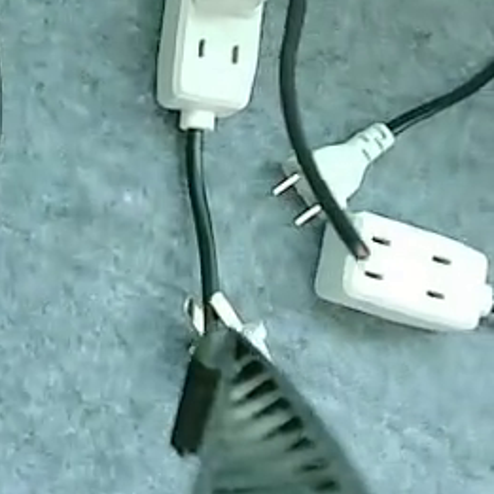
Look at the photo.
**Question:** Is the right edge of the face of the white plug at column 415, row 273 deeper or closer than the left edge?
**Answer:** deeper

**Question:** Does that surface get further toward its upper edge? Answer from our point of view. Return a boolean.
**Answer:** true

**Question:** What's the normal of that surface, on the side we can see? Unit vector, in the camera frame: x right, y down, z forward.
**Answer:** (0.42, -0.22, -0.88)

